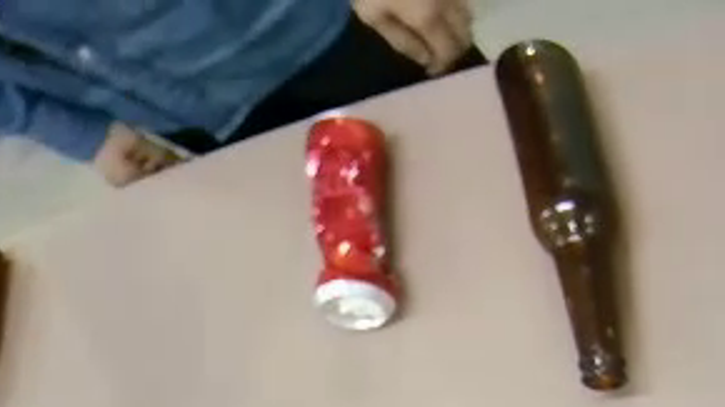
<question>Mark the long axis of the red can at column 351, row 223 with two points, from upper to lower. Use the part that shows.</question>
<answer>column 342, row 118 and column 355, row 328</answer>
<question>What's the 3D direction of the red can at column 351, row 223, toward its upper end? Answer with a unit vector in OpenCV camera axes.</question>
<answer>(-0.03, -0.89, 0.46)</answer>
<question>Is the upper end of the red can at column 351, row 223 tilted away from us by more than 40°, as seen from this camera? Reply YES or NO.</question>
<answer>NO</answer>
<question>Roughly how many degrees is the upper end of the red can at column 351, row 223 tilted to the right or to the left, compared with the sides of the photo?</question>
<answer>4° left</answer>
